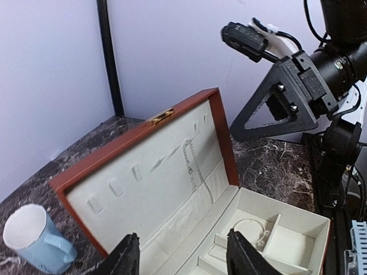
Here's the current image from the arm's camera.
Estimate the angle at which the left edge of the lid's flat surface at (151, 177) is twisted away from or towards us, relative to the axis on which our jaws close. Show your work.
Normal (right, down, forward): (0.77, 0.03, -0.64)
Line between the fingertips: (1.00, -0.02, 0.01)
Result: towards us by 49 degrees
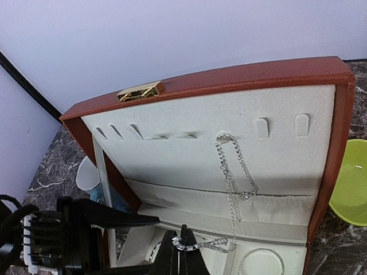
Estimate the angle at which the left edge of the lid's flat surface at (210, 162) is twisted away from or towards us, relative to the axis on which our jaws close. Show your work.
Normal (right, down, forward): (-0.38, 0.63, -0.68)
Line between the fingertips: (1.00, -0.01, 0.02)
Result: away from us by 23 degrees
